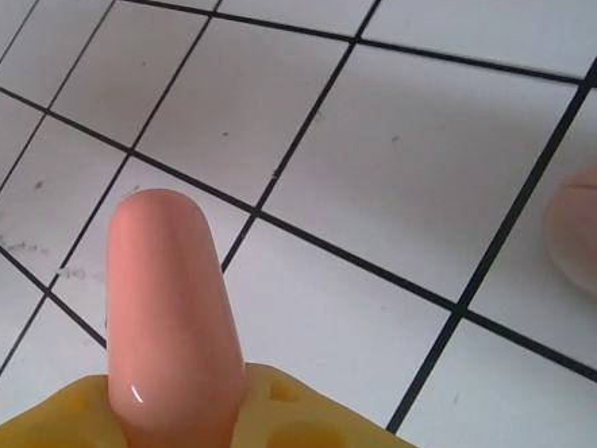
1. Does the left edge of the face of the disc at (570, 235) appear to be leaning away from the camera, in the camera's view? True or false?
true
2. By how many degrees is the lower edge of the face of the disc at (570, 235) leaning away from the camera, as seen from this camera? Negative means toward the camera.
3
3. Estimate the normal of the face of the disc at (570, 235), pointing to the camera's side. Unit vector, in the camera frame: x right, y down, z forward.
x=-0.73, y=0.03, z=-0.68
